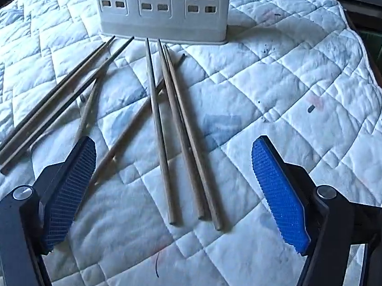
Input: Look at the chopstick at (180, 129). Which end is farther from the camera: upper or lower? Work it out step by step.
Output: Ends: upper (157, 39); lower (204, 218)
Axis, lower to upper (right, down, forward): [-0.23, -0.82, 0.53]
Result: upper
